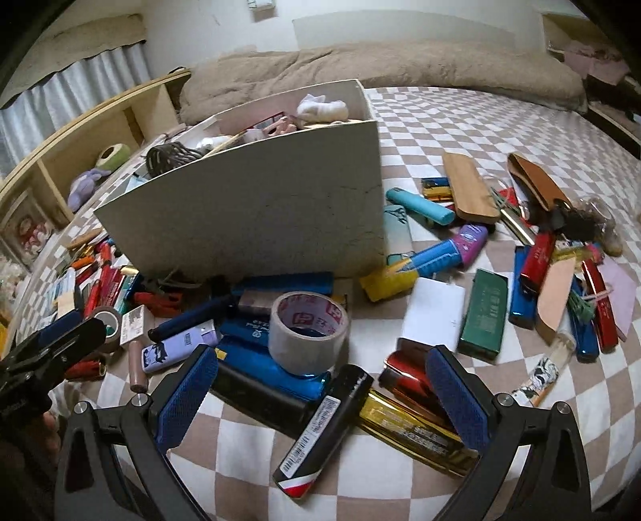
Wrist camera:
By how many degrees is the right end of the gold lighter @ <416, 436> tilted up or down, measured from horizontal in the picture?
down by 30°
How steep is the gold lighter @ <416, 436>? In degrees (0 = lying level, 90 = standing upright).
1°
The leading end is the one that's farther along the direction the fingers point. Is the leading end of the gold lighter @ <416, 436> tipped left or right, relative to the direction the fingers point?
left
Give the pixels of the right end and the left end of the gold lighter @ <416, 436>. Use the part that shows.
<473, 466> and <361, 402>
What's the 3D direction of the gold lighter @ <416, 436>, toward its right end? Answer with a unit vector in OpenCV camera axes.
(0.74, 0.35, -0.58)
